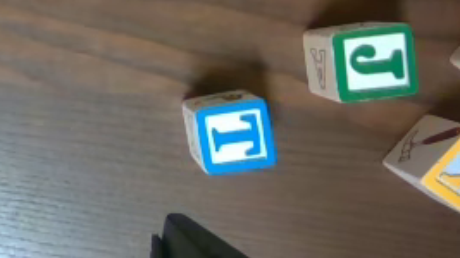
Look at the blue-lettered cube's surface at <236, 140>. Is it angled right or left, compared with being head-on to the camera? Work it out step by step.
Normal (right, down, forward): [0.25, 0.18, -0.95]
Result: right
